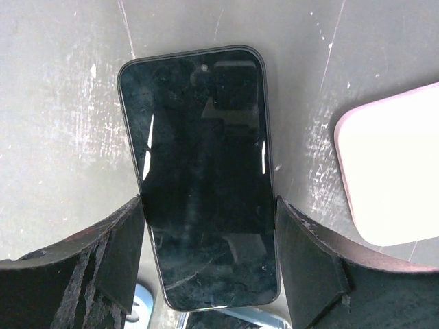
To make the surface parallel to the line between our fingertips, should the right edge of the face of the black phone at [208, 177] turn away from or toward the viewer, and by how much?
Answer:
Turn it 3 deg away from the viewer.
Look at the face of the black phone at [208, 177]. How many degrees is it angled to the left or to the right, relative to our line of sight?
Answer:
5 deg to the left.
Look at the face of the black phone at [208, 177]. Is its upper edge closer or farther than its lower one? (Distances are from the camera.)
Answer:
Closer.
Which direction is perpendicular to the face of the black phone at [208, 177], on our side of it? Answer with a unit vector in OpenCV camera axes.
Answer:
x=-0.04, y=0.26, z=-0.97
